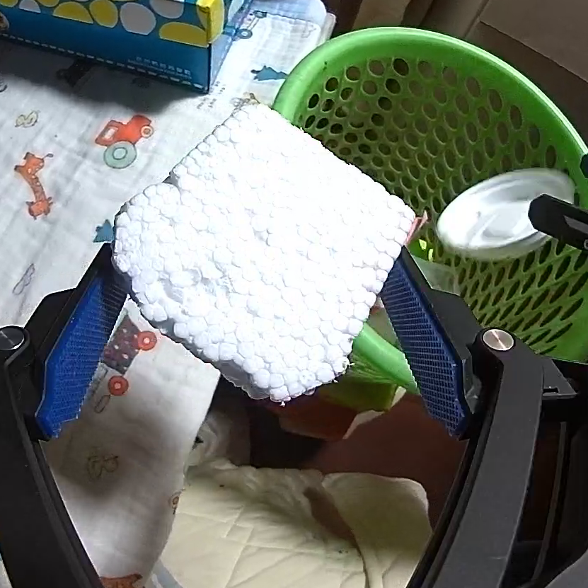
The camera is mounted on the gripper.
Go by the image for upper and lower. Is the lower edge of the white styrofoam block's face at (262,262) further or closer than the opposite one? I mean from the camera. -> Closer.
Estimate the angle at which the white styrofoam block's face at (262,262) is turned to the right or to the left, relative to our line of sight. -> 8 degrees to the right.
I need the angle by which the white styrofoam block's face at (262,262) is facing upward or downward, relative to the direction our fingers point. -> 45 degrees upward.
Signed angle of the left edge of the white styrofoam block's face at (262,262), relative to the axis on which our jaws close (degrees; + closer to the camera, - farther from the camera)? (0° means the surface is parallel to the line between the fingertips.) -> 6
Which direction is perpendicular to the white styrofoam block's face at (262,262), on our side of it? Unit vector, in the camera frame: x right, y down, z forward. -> x=0.21, y=-0.16, z=-0.97
